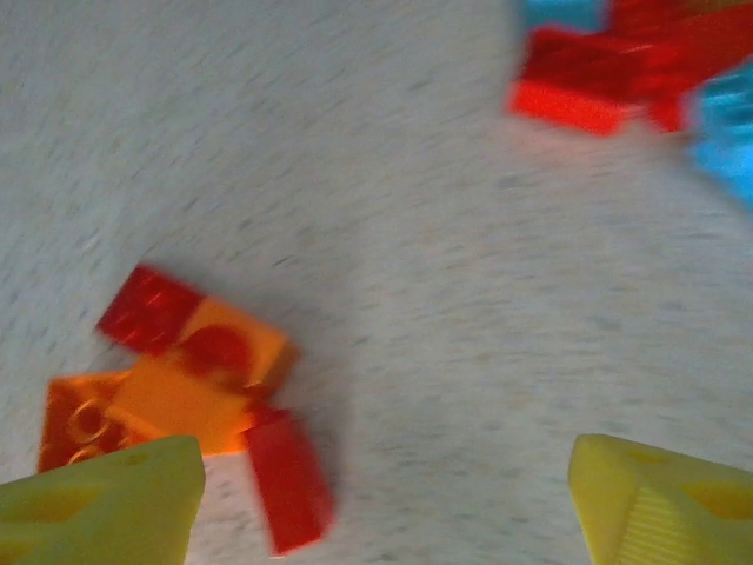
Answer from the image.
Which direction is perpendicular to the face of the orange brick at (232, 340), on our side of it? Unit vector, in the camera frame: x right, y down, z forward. x=-0.02, y=-0.32, z=-0.95
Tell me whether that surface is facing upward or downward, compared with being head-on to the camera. Upward
